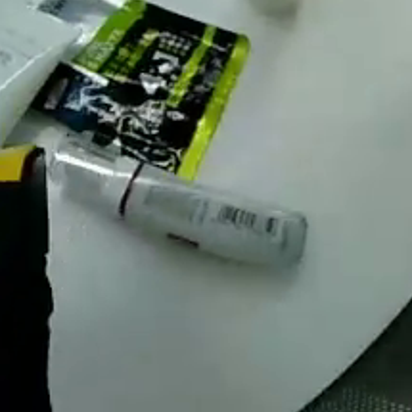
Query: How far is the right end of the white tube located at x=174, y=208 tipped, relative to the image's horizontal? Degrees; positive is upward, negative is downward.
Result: -20
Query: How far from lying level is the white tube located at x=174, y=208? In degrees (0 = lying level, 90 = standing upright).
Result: 3 deg.
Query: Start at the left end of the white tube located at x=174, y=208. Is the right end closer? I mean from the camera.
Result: Yes.
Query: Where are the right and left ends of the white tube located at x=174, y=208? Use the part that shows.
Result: x=303, y=245 and x=51, y=154
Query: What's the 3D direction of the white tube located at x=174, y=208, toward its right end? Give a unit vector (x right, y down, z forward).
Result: [0.95, 0.31, -0.09]
